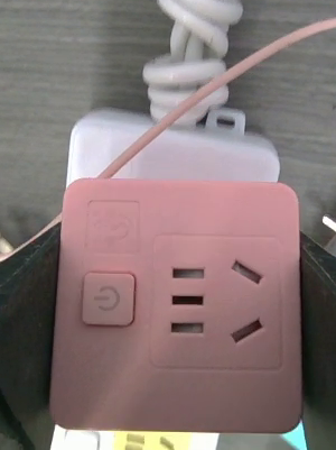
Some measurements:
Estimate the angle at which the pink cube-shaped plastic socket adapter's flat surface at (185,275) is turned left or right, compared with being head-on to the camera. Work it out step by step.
Normal (right, down, forward): (-0.05, -0.16, -0.99)
Result: 1 degree left
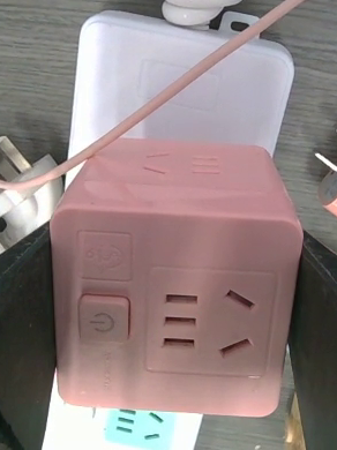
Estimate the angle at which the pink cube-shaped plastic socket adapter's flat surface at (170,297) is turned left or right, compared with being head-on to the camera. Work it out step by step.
Normal (right, down, forward): (-0.04, 0.33, -0.94)
Result: 2 degrees left
